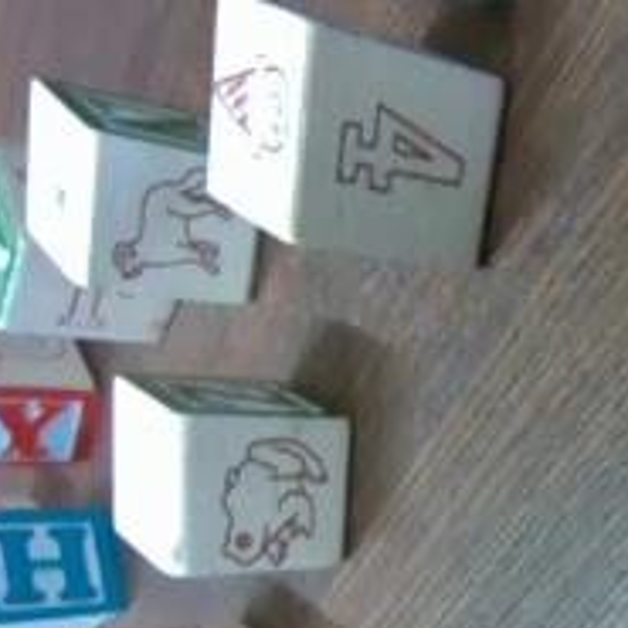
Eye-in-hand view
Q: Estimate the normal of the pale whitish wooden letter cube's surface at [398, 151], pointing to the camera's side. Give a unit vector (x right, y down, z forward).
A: (0.31, 0.24, -0.92)
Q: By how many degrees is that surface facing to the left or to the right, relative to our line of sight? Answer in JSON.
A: {"direction": "right", "degrees": 22}
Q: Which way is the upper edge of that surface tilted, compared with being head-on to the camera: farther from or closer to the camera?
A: closer
